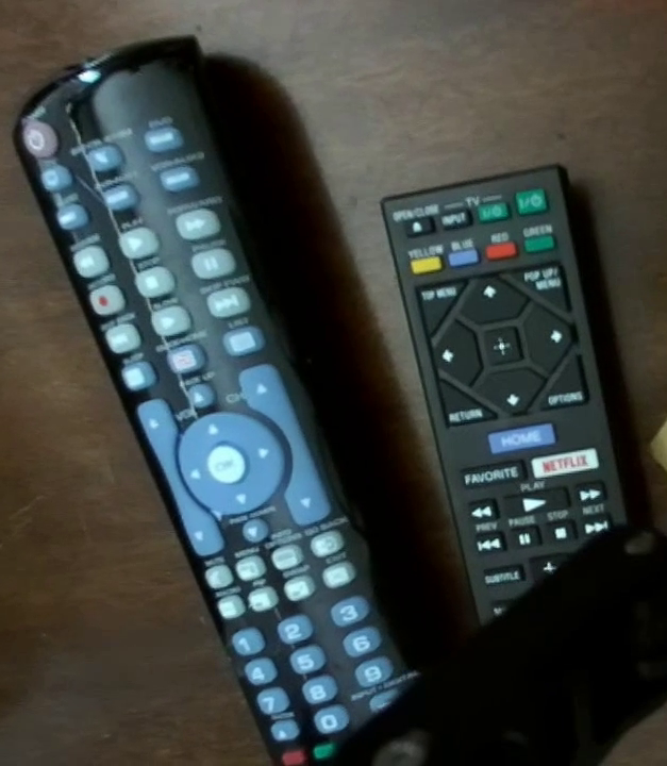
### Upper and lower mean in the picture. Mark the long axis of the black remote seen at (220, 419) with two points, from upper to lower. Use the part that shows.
(76, 45) and (346, 748)

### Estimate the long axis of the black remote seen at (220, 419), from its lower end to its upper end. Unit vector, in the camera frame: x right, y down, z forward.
x=-0.31, y=-0.95, z=-0.01

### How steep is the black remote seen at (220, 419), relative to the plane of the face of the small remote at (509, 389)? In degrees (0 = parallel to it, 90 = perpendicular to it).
0°

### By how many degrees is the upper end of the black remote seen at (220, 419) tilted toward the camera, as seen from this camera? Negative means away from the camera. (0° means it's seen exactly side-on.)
1

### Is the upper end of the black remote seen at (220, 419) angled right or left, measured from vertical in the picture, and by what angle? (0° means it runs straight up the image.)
left by 21°

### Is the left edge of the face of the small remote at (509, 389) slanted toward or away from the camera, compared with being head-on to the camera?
away

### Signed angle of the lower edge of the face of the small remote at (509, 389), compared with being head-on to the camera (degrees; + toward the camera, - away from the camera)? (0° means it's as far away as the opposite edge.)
-9

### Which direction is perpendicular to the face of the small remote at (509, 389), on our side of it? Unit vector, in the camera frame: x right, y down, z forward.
x=-0.42, y=0.15, z=-0.90

